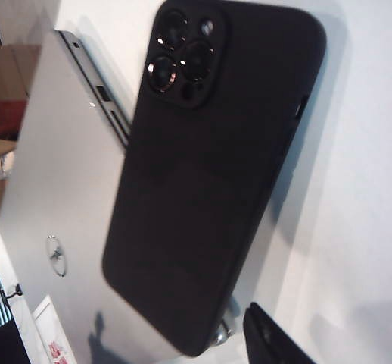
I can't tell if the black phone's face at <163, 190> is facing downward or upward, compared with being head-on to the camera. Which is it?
downward

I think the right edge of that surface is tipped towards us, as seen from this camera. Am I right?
yes

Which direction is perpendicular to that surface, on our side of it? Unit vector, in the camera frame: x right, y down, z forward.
[-0.59, 0.11, -0.80]

